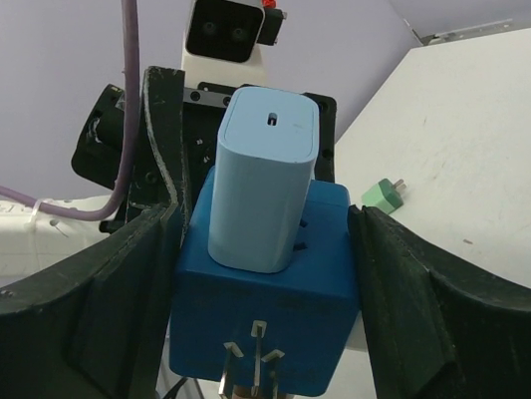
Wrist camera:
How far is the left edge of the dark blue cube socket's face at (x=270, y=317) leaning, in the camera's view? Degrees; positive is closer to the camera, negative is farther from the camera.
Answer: -6
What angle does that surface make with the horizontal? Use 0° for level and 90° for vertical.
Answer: 85 degrees
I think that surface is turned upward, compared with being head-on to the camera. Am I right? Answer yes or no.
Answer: no
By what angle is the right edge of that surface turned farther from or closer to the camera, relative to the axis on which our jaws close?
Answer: closer by 4 degrees
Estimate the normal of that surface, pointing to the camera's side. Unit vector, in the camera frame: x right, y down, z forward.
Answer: x=-0.08, y=0.51, z=-0.86
